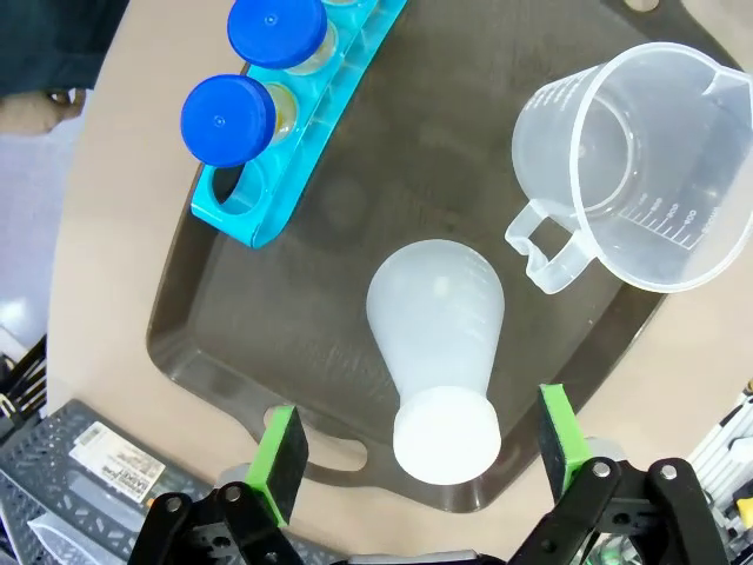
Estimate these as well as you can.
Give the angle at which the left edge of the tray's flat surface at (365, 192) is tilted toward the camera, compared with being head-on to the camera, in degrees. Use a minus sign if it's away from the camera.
-7

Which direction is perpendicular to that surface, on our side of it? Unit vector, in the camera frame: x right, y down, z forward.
(-0.09, 0.34, -0.94)

